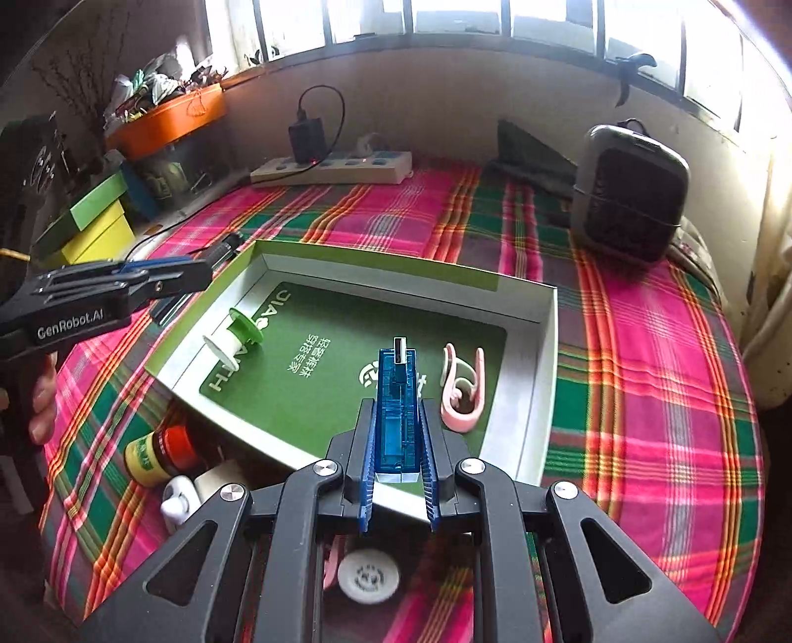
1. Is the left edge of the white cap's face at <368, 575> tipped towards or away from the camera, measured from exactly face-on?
away
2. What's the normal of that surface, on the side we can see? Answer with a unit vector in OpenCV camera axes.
(-0.08, -0.66, -0.74)
